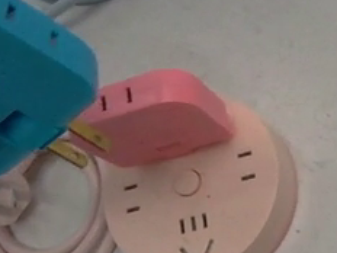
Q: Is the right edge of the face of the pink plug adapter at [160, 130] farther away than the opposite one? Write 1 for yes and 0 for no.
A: 1
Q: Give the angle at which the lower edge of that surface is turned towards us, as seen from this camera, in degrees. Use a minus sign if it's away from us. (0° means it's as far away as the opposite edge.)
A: -64
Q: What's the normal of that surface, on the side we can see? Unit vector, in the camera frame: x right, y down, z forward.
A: [0.10, 0.89, -0.45]
